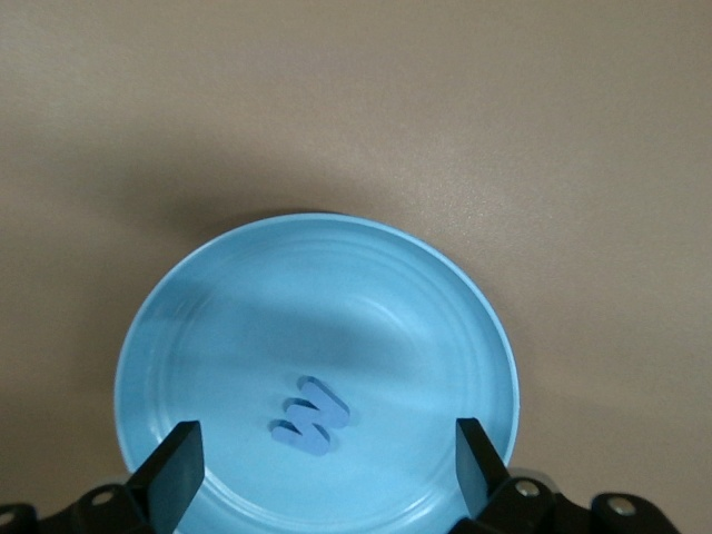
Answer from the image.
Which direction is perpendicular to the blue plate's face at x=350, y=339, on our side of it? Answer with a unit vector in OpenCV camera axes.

x=0.03, y=0.14, z=-0.99

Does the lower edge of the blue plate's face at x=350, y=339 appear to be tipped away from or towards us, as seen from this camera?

Away.

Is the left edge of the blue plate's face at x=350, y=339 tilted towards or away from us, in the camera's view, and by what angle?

Towards by 1 deg.

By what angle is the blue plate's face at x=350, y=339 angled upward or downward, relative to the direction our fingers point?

Down by 2 deg.

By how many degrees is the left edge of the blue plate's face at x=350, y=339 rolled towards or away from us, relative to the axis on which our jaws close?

Towards by 2 deg.

